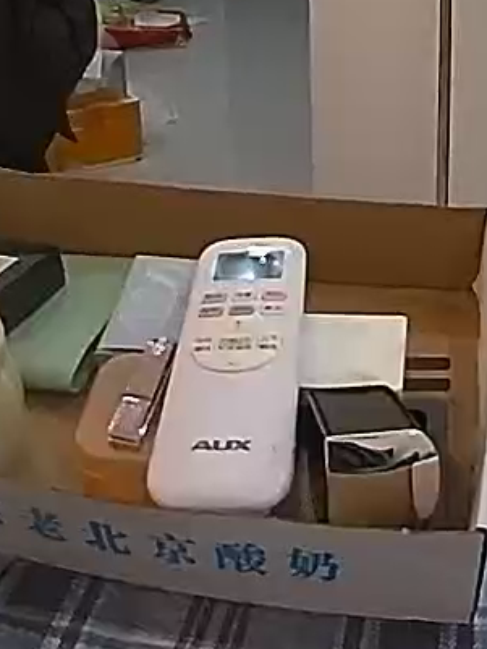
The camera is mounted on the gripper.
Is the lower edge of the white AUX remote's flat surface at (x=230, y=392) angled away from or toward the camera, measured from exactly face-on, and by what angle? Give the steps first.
Normal (right, down, forward): [-0.10, -0.82, -0.56]
Result: 52° toward the camera

